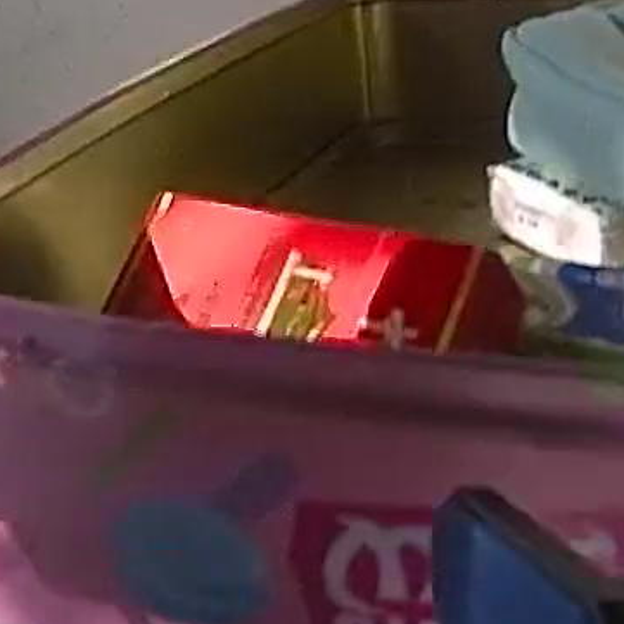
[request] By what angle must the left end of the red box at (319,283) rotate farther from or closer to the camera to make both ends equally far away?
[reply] Turn it closer to the camera by 31 degrees.
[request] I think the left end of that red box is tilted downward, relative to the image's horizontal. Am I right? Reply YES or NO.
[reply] NO
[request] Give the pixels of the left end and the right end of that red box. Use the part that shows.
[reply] (116,249) and (522,315)
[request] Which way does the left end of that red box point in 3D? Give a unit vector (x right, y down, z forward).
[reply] x=-0.85, y=-0.15, z=0.50
